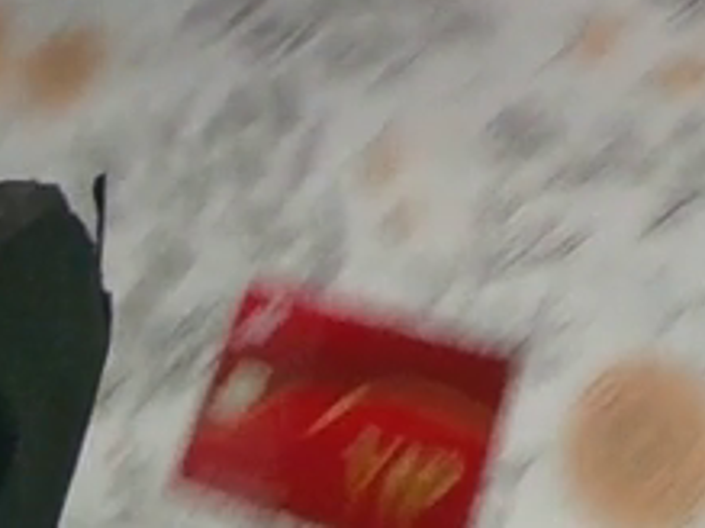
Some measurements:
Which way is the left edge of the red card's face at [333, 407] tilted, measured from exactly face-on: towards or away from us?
Away
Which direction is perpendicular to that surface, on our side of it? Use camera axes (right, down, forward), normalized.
[-0.46, -0.20, -0.87]
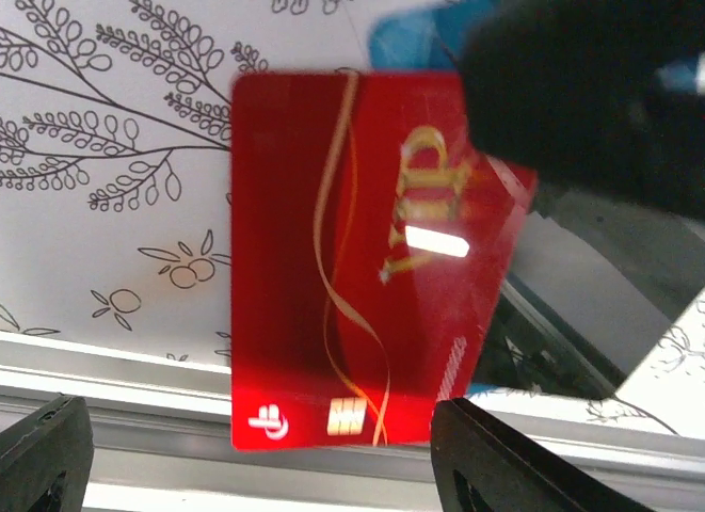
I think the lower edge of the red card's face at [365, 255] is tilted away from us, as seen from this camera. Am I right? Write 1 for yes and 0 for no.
1
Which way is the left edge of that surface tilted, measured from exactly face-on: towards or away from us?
Towards
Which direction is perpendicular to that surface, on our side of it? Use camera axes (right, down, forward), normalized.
[0.25, 0.46, -0.85]
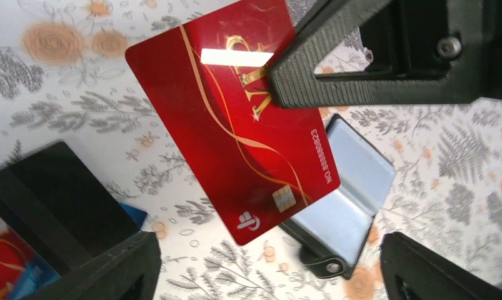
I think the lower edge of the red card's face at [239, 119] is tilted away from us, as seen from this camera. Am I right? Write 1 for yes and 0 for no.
1
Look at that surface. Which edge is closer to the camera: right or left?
Left
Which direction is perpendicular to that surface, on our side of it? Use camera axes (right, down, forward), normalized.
[0.28, 0.25, -0.93]
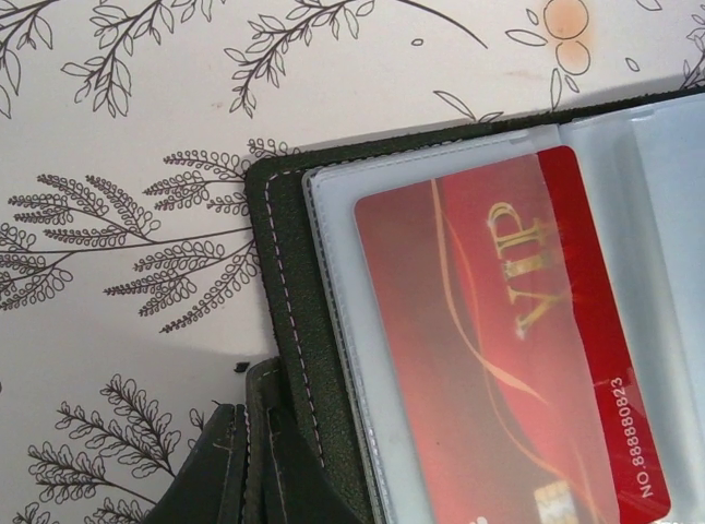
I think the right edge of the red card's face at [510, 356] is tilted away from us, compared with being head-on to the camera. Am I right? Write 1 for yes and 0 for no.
1
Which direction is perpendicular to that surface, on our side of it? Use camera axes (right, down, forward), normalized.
[0.34, -0.03, -0.94]
